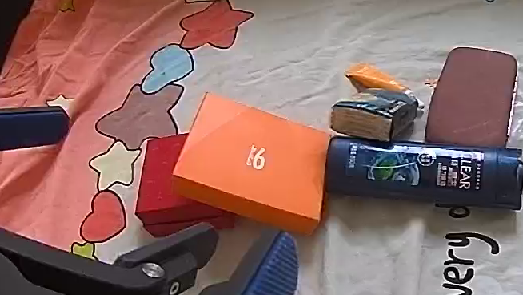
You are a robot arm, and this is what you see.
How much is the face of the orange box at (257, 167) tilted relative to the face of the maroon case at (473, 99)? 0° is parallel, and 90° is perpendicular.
30 degrees

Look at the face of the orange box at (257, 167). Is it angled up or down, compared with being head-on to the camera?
Up

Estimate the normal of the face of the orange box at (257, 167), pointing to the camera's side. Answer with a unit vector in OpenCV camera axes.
[0.22, -0.57, -0.79]

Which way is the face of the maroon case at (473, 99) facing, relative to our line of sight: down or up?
Up

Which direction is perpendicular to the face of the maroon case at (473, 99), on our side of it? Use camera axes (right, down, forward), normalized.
[-0.29, -0.58, -0.76]

